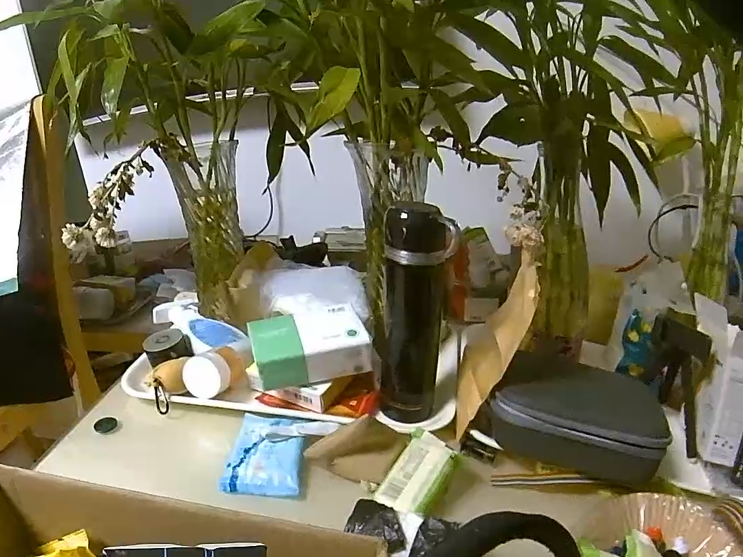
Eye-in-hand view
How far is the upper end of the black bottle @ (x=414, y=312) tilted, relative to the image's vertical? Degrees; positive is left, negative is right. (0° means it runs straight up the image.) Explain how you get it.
Ends: upper (x=418, y=202); lower (x=403, y=422)
Result: -4

